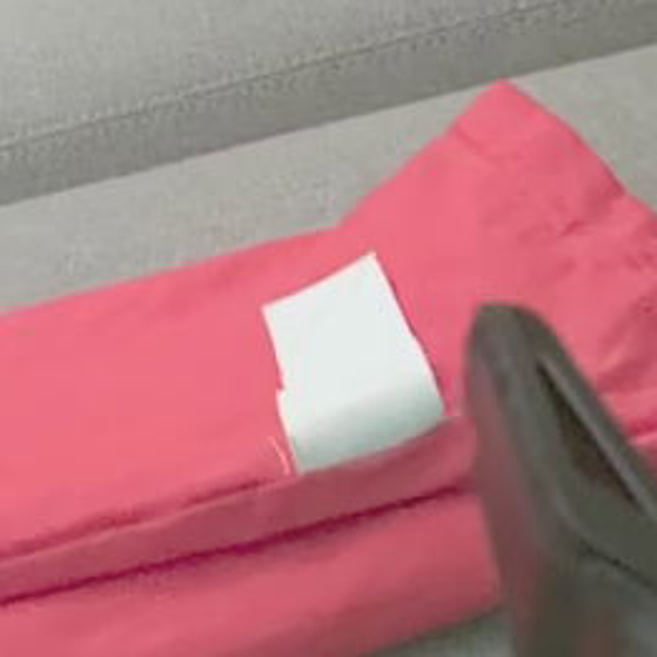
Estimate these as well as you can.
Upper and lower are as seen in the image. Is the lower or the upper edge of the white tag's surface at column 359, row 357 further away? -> upper
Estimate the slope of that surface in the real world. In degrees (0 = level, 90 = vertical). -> 10°
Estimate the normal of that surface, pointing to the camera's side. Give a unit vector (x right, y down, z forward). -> [-0.32, -0.85, -0.42]
